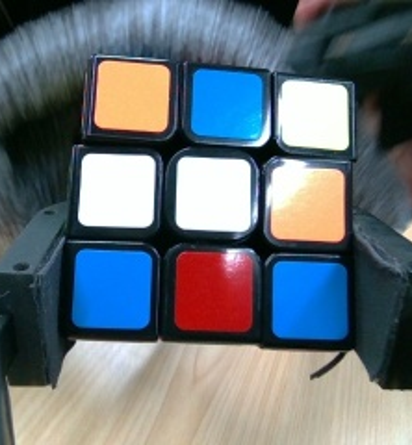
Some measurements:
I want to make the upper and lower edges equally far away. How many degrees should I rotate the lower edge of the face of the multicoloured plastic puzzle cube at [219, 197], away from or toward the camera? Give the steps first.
Normal (right, down, forward): (0.15, -0.08, -0.99)
Result: turn it away from the camera by 8°
